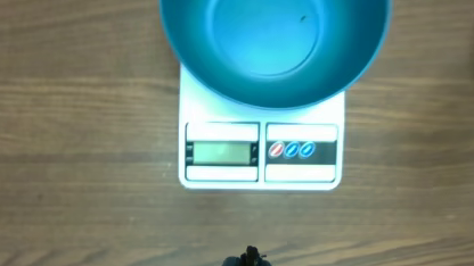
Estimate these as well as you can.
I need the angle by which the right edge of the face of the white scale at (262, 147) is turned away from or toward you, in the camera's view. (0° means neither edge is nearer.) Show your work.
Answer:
Normal (right, down, forward): [0.02, 0.04, -1.00]
Result: Away by 5 deg.
